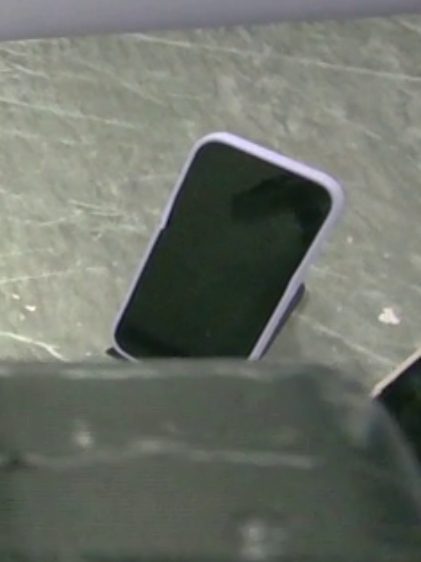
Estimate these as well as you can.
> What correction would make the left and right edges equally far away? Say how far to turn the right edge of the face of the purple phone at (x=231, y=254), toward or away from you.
turn it away from me by 19 degrees
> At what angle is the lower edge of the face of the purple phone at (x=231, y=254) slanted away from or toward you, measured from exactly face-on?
away by 20 degrees
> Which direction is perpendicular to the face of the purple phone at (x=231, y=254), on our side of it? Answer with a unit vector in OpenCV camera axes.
x=-0.33, y=0.35, z=-0.88
